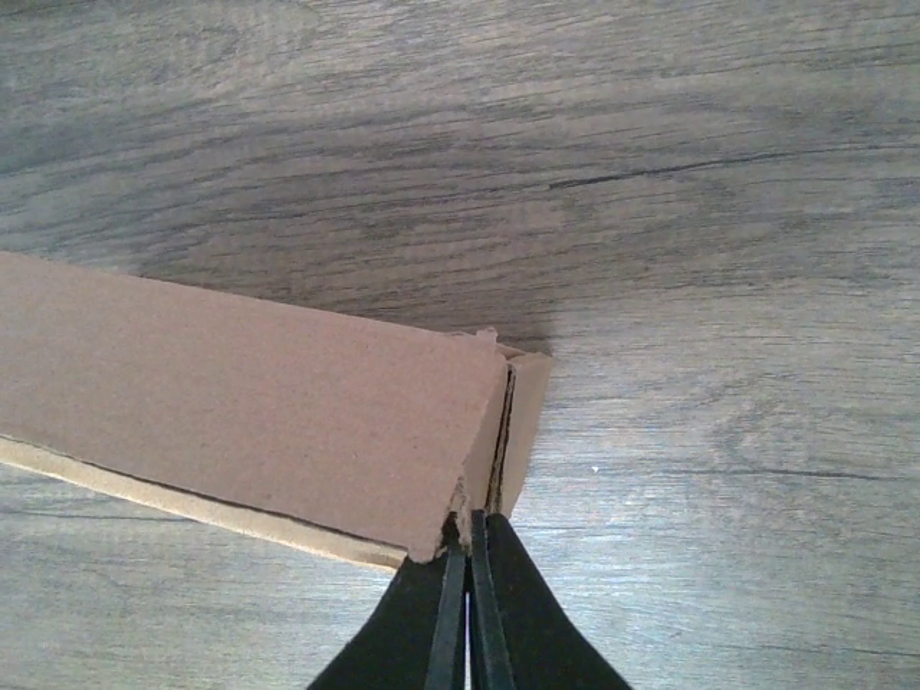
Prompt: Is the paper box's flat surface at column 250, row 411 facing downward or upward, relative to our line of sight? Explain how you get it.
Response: Normal (right, down, forward): [-0.07, -0.71, -0.70]
Result: Upward.

